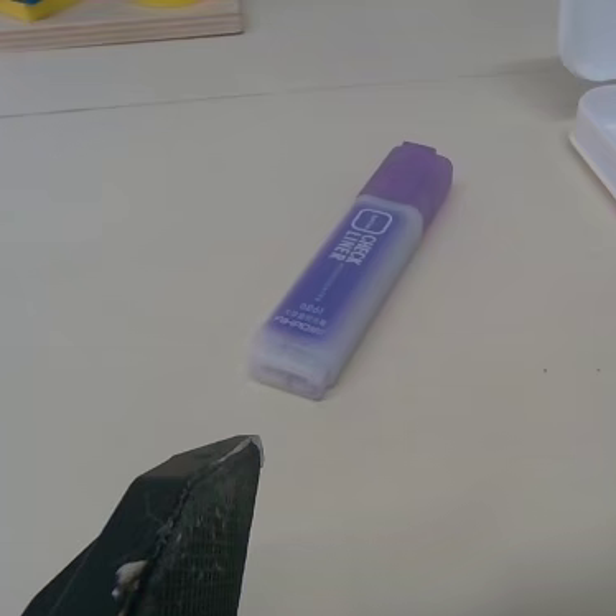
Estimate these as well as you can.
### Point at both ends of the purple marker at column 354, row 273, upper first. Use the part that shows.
column 433, row 148 and column 278, row 392

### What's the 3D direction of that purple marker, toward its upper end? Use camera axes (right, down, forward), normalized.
(0.44, -0.66, 0.60)

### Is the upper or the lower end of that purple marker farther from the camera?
The upper end.

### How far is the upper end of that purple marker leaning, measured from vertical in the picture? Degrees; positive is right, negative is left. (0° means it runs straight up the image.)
32

